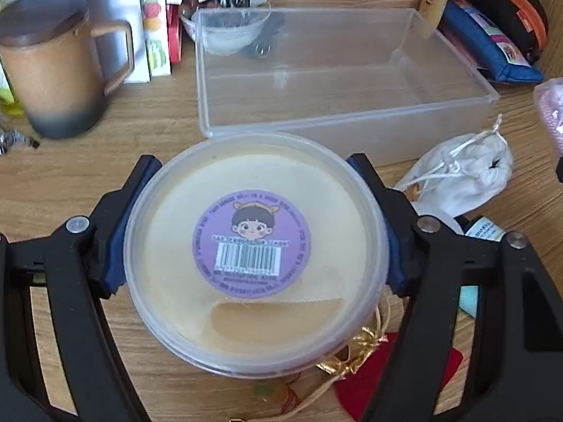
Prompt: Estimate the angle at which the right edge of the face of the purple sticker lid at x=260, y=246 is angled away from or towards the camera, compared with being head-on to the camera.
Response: 0°

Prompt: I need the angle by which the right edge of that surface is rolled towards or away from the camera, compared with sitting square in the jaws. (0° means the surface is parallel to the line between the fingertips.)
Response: 2° towards

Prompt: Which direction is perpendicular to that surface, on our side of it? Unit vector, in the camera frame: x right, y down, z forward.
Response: x=0.05, y=-0.24, z=-0.97

